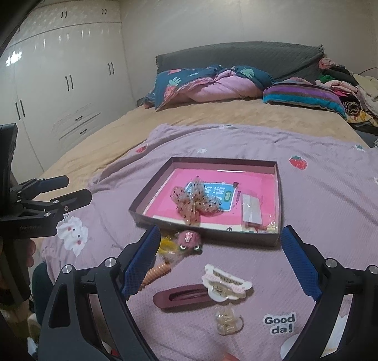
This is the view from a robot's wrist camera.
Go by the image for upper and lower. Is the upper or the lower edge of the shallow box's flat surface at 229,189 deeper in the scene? Upper
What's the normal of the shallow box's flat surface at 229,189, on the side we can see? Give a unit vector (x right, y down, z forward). x=-0.19, y=-0.79, z=-0.58
